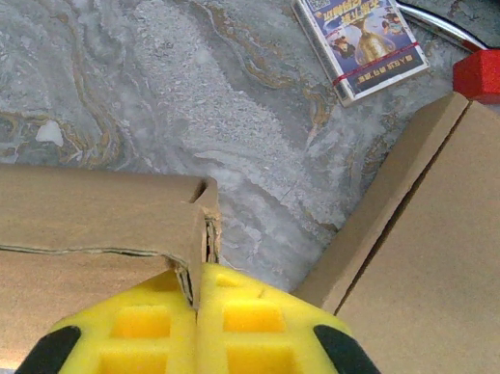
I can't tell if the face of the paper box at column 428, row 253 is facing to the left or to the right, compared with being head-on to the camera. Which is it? Right.
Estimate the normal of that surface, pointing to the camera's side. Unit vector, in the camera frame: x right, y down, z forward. [0.11, 0.01, -0.99]
